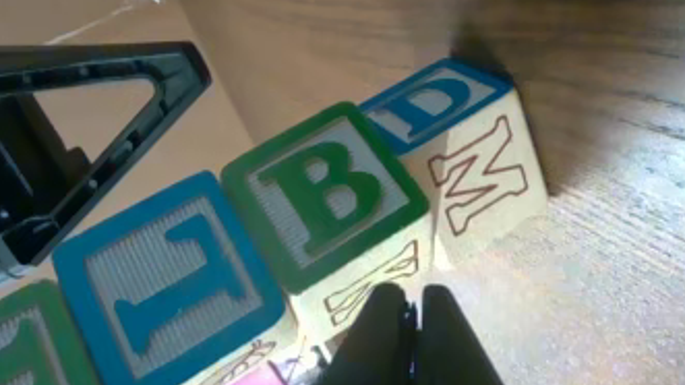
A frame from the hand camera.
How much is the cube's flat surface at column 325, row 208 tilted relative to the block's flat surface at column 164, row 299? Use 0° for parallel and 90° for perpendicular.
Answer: 4°
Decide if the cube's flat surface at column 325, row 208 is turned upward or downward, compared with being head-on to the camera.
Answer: Upward
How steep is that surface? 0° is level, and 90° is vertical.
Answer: 86°
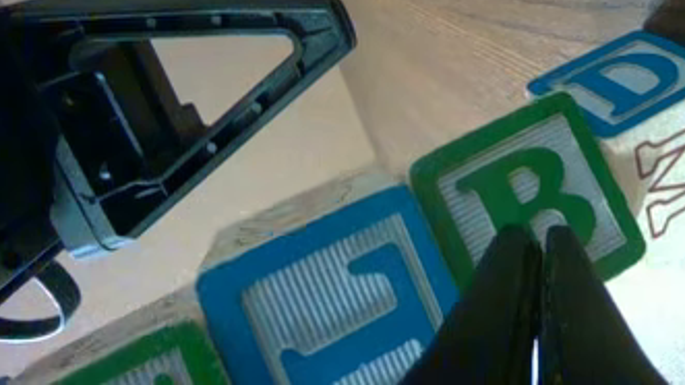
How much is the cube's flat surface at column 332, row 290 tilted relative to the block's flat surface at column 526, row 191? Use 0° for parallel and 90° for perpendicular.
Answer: 4°
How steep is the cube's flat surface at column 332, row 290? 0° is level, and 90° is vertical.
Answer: 87°
